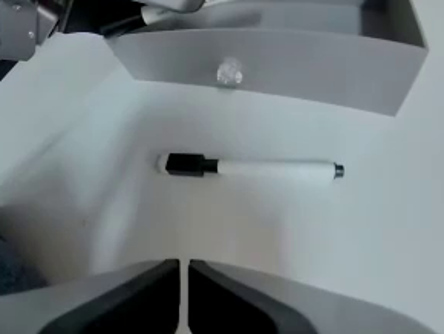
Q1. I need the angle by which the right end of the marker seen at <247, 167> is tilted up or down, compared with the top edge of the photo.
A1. down by 2°

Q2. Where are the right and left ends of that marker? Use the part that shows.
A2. <343, 171> and <156, 163>

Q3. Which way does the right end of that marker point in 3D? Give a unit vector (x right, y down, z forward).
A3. [0.98, 0.04, -0.17]

